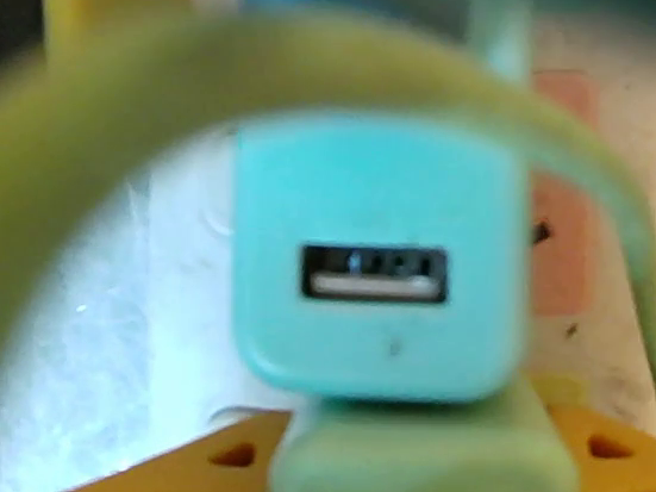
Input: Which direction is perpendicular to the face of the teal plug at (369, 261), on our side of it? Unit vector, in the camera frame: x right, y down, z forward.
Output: [-0.16, -0.02, -0.99]
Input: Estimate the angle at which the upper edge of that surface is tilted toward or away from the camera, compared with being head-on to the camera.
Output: 0°.
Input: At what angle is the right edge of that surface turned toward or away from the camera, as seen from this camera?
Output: Toward the camera by 6°.
